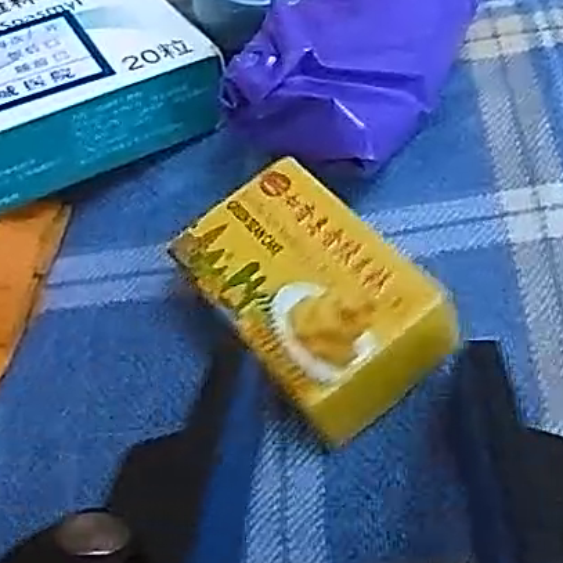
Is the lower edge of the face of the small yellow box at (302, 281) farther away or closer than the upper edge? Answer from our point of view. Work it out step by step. Normal (right, down, forward): x=-0.25, y=-0.47, z=-0.85
Result: closer
